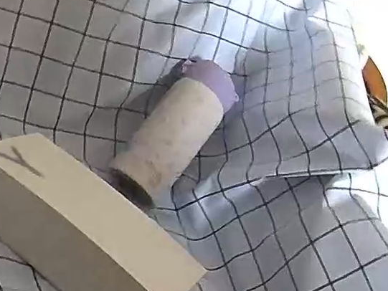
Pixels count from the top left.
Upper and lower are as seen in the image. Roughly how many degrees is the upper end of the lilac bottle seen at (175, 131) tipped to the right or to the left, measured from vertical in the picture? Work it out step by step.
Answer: Ends: upper (222, 69); lower (126, 193)
Result: right by 38 deg
